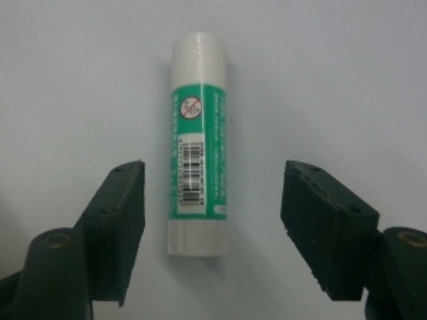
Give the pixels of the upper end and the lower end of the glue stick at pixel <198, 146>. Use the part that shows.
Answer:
<197, 33> and <199, 255>
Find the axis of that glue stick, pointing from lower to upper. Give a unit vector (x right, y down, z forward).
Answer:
(-0.02, -0.98, 0.20)
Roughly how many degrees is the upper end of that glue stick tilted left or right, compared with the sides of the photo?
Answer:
0°.
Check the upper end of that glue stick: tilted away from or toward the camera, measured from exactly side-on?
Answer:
Away from the camera.
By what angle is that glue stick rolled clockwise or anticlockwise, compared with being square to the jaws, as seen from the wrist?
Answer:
0°.
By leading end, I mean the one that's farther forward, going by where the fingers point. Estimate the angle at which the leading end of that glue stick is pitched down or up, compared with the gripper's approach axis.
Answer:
Up by 61°.
